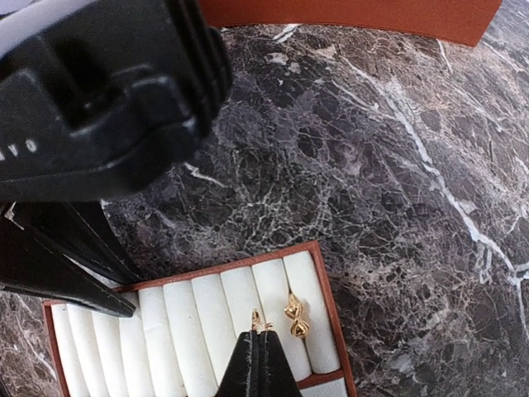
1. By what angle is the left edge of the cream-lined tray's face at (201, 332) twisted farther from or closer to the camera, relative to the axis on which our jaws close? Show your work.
Normal (right, down, forward): x=-0.08, y=-0.33, z=-0.94
Line between the fingertips: x=1.00, y=-0.01, z=0.02
Result: farther from the camera by 6°
